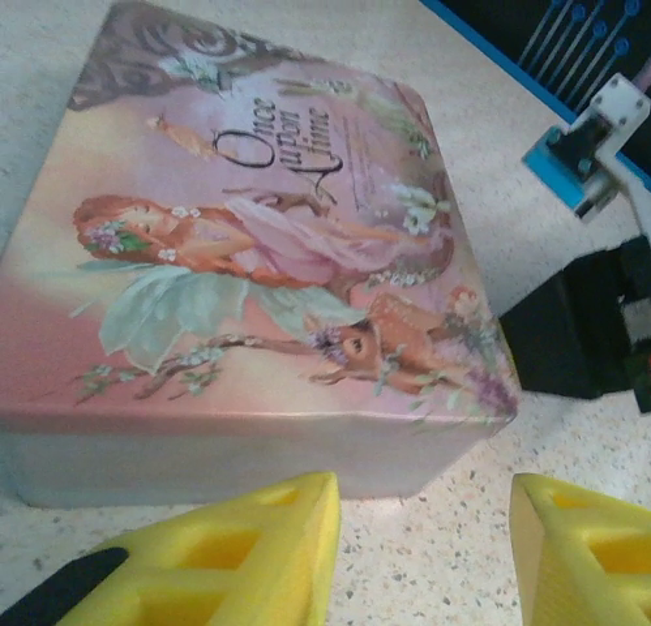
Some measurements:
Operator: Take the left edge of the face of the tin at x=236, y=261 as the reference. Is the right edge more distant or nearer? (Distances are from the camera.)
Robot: more distant
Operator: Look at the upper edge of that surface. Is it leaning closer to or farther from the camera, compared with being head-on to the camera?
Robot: farther
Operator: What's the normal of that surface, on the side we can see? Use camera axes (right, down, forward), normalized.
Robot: x=0.25, y=-0.59, z=-0.77
